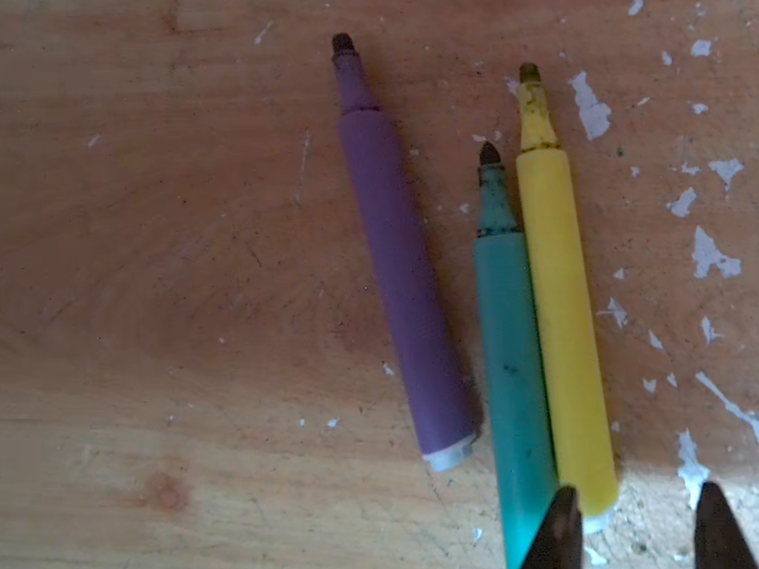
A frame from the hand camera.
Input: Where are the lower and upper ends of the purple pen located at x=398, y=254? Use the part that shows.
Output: x=455, y=466 and x=340, y=33
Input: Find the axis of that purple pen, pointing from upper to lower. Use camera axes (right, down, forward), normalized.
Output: (0.27, 0.96, -0.09)
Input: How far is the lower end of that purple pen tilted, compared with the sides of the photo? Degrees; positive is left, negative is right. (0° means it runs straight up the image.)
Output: -15
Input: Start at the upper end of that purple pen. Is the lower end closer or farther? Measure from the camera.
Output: Closer
